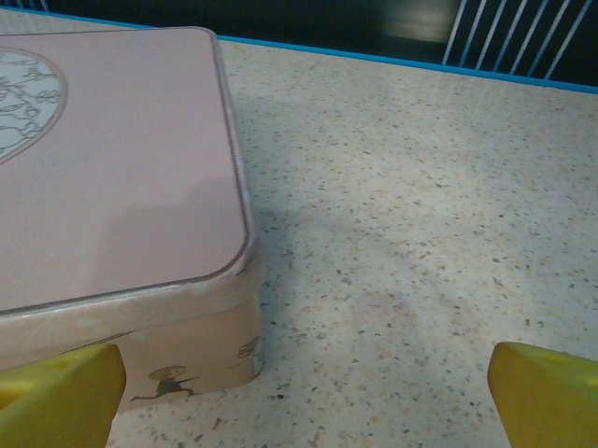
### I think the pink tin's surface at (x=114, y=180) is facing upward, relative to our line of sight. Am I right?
yes

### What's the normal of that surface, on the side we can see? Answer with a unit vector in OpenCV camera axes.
(0.04, -0.68, -0.74)

